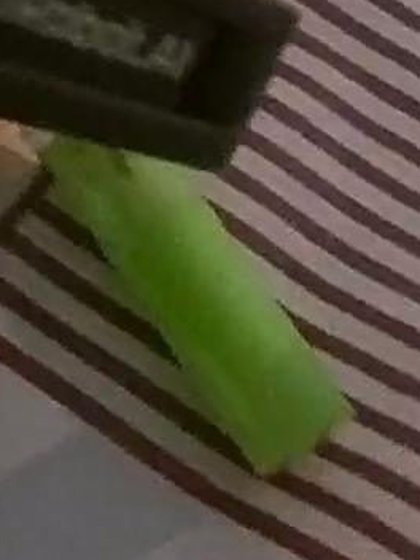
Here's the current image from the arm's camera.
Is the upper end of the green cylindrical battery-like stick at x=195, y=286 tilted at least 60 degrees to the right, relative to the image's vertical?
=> nope
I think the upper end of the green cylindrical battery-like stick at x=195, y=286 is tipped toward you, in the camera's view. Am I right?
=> nope
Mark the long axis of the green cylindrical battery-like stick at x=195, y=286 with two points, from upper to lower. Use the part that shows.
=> x=76, y=124 and x=316, y=446
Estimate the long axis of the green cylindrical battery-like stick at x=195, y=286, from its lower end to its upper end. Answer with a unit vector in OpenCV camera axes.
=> x=-0.58, y=-0.78, z=0.22
